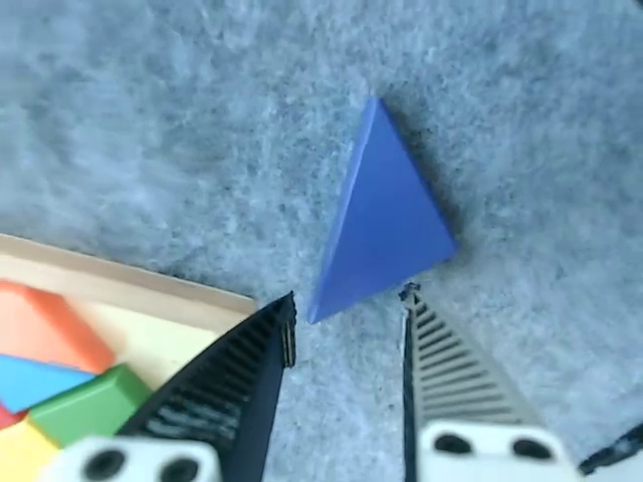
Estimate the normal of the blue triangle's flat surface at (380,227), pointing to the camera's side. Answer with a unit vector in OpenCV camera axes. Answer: (-0.01, 0.43, -0.90)
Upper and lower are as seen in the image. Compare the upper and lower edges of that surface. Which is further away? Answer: lower
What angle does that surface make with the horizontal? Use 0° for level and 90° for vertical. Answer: 2 degrees
